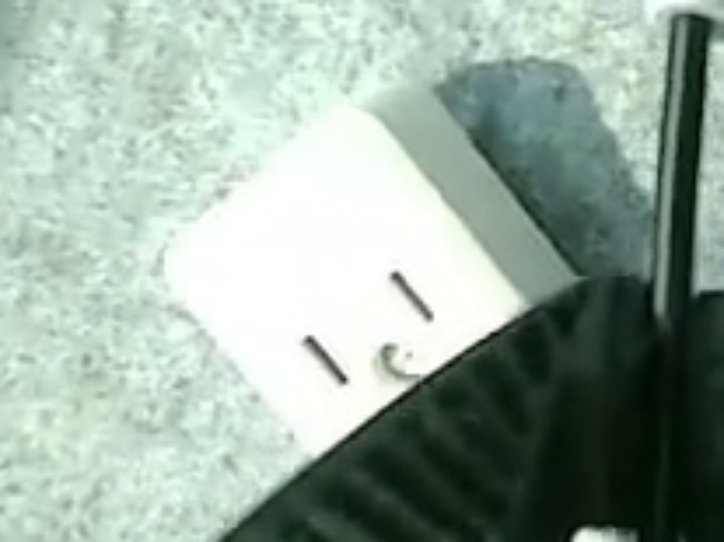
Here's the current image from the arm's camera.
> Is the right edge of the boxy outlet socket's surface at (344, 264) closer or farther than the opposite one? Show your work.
Normal (right, down, forward): x=-0.42, y=0.15, z=-0.89
Result: closer
